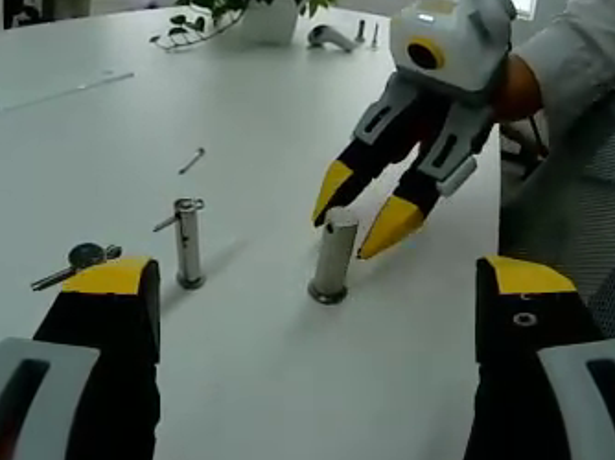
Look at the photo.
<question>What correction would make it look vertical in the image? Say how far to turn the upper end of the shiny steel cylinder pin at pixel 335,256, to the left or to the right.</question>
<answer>Turn it 13 degrees left.</answer>
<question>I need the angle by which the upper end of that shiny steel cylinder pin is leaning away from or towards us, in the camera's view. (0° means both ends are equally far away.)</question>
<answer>42 degrees towards.</answer>
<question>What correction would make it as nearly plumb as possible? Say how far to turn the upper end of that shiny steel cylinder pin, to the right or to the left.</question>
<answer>0 degrees.</answer>
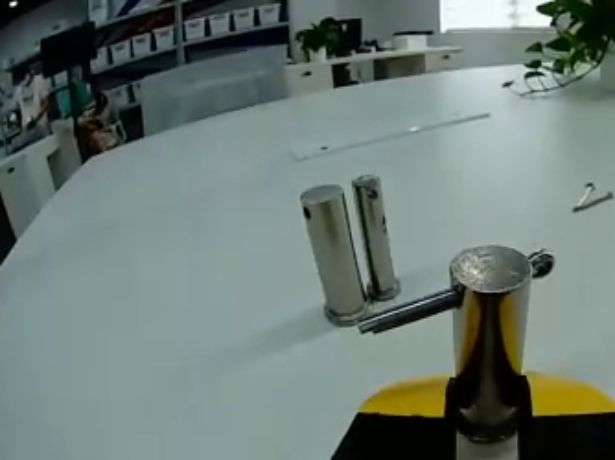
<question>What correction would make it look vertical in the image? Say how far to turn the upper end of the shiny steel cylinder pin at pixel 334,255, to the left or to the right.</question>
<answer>Turn it 12 degrees right.</answer>
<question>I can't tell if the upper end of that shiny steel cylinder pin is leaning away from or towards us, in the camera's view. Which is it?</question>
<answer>Towards.</answer>
